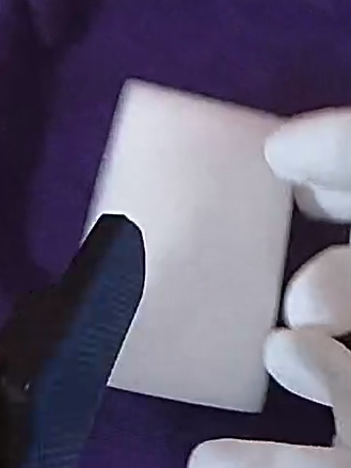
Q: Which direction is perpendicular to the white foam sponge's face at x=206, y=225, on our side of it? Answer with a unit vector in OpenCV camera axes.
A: (0.13, -0.30, -0.94)
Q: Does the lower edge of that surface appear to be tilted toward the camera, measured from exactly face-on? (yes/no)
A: Yes.
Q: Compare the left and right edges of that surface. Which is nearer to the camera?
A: Left.
